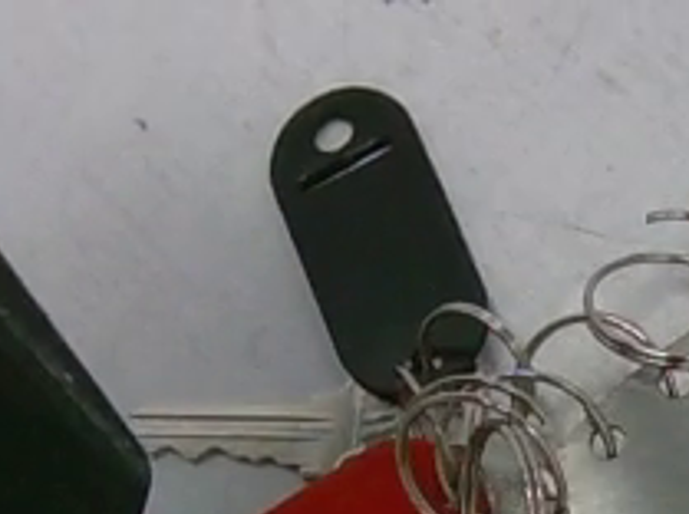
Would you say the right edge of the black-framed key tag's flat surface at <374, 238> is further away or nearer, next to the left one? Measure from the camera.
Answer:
nearer
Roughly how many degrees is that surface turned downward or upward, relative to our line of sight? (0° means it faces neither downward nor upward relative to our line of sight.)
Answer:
up by 27°
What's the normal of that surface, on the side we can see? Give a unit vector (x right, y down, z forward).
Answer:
(-0.34, -0.42, -0.84)
